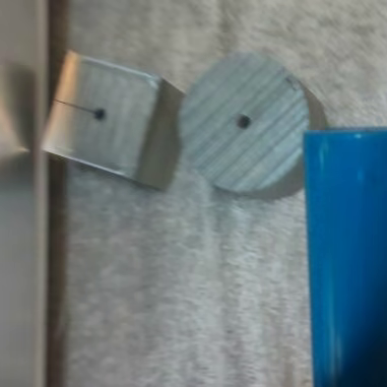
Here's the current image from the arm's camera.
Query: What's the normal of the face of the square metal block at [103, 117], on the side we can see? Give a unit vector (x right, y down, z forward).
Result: [-0.44, -0.08, -0.90]
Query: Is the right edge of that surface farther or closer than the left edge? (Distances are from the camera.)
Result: Closer.
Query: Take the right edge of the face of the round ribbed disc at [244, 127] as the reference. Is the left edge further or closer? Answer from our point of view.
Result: Further.
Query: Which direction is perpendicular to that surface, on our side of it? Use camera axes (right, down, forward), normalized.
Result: [-0.44, -0.07, -0.89]
